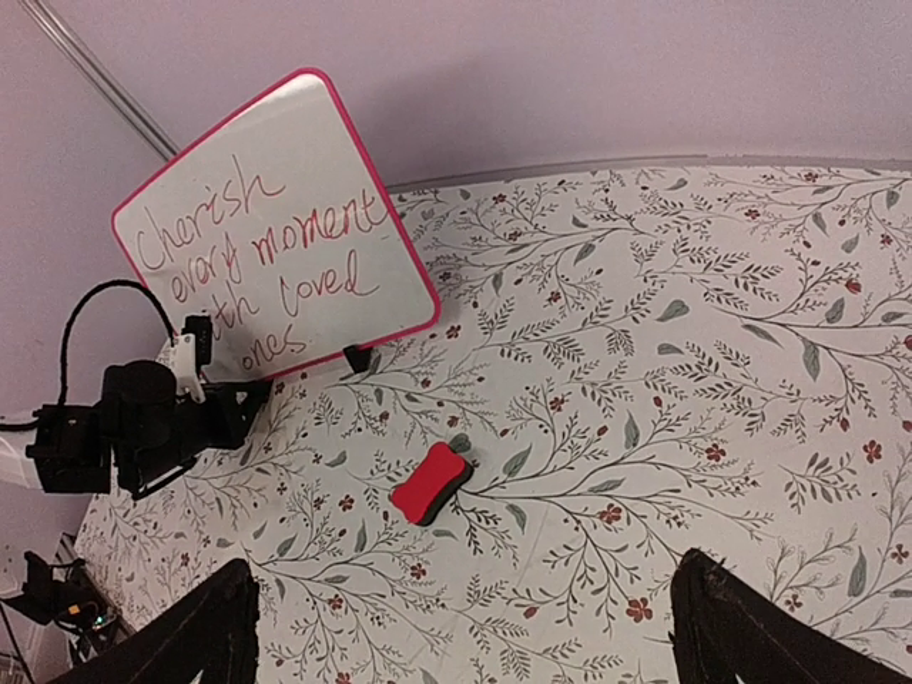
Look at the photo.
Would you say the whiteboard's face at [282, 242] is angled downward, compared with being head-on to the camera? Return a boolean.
True
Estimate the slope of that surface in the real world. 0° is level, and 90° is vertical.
66 degrees.
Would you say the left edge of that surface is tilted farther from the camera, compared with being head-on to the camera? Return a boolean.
True
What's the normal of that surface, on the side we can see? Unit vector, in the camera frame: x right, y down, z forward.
[-0.11, 0.52, -0.85]
